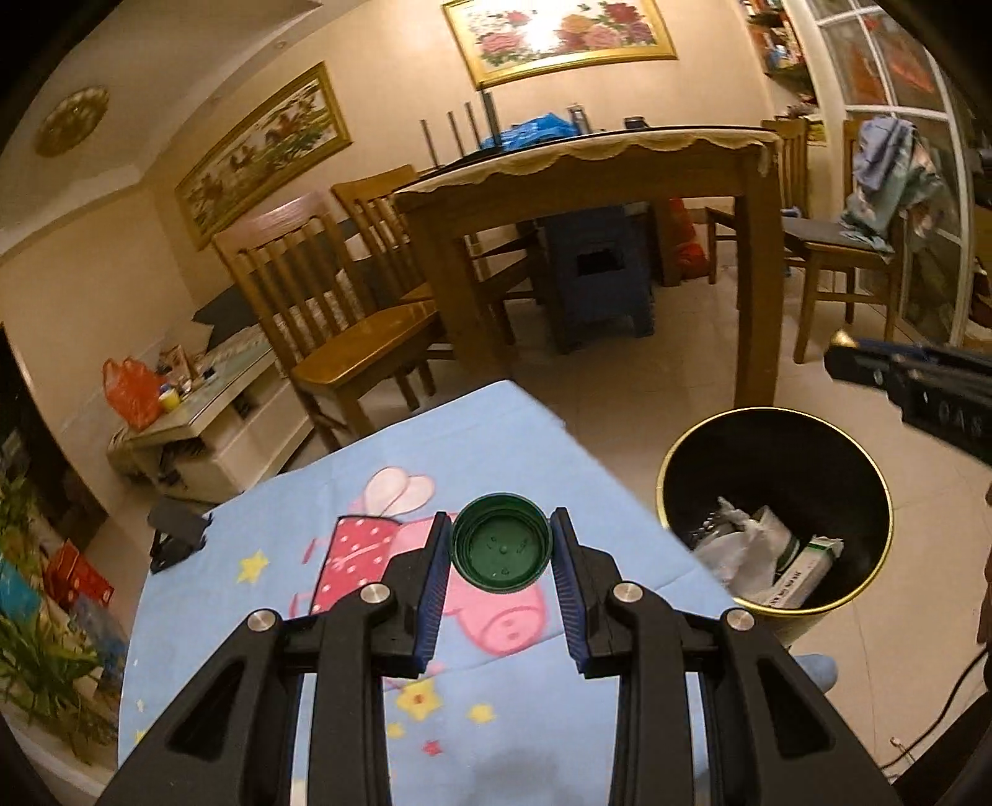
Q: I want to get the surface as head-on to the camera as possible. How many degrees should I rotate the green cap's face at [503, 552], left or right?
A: Turn it 4° right.
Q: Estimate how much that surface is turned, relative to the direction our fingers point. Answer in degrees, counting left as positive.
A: 7
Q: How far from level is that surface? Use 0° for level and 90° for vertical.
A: 33°.
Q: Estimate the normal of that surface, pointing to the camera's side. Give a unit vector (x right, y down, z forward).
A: x=-0.09, y=-0.45, z=-0.89
